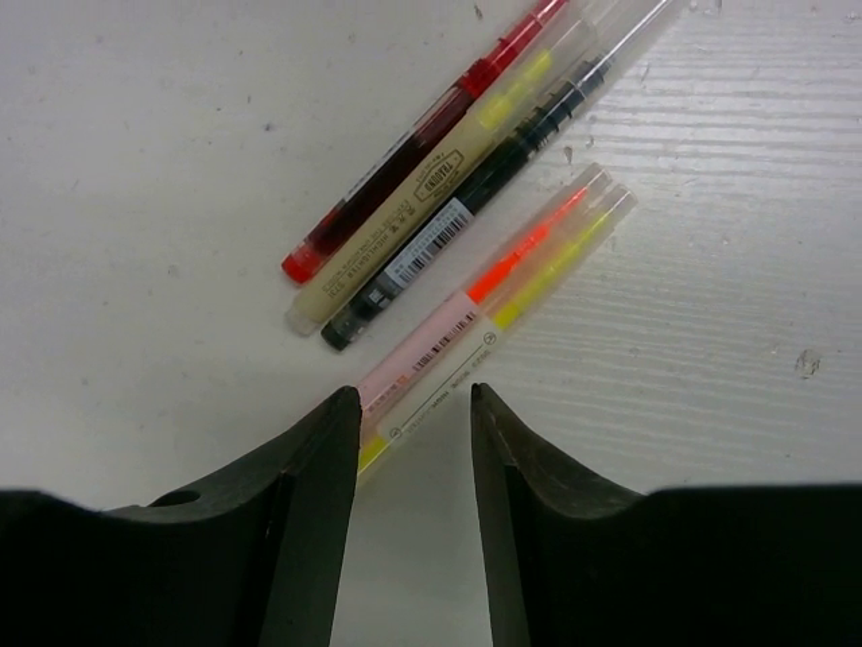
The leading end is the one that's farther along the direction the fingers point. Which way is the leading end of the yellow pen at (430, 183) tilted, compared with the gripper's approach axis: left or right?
right
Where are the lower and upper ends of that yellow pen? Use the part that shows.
(294, 329) and (585, 18)
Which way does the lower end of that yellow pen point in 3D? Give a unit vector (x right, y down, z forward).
[-0.69, 0.72, 0.08]
